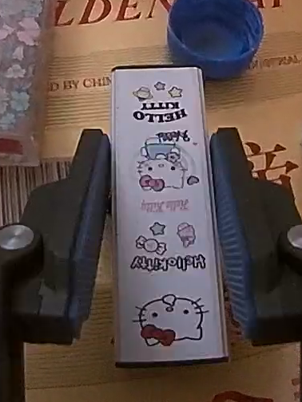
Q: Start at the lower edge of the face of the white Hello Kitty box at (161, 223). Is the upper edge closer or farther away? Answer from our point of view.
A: Farther away
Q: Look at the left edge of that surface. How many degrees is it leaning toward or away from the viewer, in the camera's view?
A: Toward by 1°
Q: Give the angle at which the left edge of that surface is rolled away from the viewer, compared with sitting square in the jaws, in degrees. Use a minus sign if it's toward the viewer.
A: 0
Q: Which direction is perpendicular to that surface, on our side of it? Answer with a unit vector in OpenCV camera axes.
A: (0.00, -0.26, -0.97)
